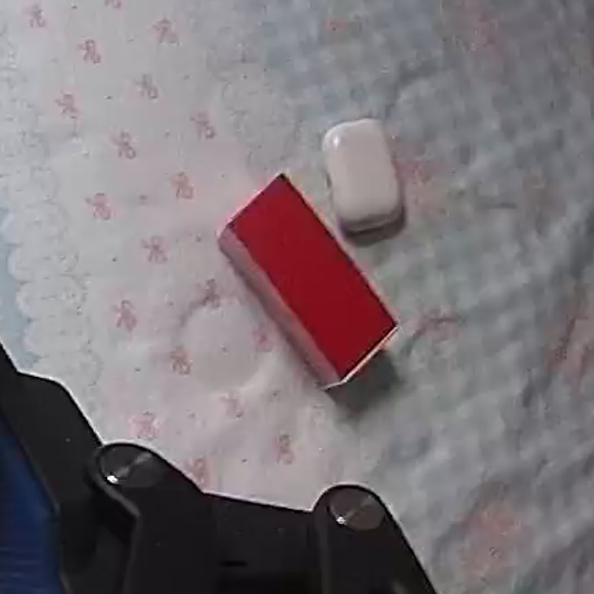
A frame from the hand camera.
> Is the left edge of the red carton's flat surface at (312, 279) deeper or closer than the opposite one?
Closer
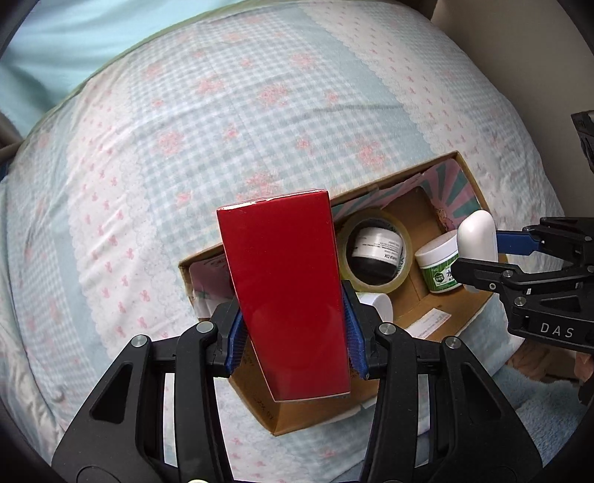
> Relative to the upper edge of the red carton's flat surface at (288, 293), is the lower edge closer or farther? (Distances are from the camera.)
Farther
